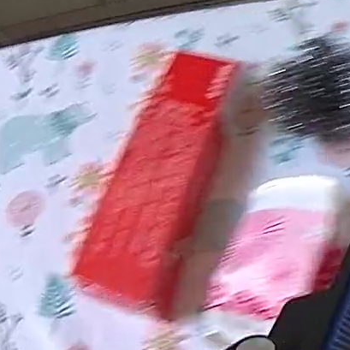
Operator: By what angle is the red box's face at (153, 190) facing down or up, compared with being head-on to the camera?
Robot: 32° up
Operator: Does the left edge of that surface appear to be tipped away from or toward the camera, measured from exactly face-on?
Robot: Away
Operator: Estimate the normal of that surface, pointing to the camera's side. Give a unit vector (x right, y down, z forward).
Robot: (-0.18, -0.55, -0.82)
